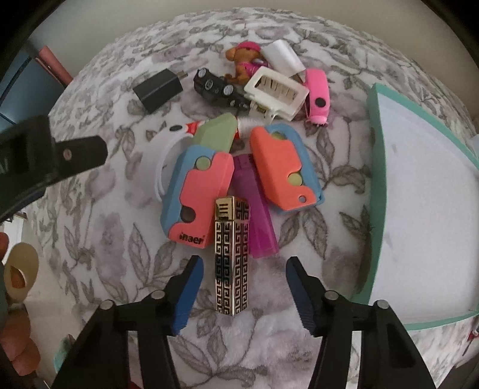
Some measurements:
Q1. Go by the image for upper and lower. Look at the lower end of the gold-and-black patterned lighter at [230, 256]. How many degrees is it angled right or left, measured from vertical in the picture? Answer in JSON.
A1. {"direction": "right", "degrees": 1}

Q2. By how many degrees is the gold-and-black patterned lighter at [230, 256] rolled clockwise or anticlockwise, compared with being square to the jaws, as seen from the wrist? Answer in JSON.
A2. {"direction": "anticlockwise", "degrees": 1}

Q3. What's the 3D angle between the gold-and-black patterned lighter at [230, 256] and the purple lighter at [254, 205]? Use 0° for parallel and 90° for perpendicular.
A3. 15°

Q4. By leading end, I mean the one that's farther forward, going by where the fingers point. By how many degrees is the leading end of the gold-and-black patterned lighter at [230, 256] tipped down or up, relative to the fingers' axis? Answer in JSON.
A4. {"direction": "up", "degrees": 69}

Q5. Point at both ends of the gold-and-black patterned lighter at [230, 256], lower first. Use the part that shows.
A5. [232, 315] and [229, 196]

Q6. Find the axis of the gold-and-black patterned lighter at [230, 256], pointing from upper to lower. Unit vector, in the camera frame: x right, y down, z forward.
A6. (0.02, 0.98, -0.19)

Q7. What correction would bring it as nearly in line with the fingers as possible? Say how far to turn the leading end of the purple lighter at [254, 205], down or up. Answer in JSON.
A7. {"turn": "down", "degrees": 64}

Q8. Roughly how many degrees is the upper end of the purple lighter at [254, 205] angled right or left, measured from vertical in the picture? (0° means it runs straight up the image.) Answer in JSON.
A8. {"direction": "left", "degrees": 17}

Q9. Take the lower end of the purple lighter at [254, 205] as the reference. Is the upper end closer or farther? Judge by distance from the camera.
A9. farther

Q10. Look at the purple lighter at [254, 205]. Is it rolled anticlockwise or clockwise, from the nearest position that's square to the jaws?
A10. anticlockwise

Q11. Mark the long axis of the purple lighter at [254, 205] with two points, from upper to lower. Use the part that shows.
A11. [239, 155] and [269, 256]

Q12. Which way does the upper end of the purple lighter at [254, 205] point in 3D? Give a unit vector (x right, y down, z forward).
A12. (-0.26, -0.92, 0.28)

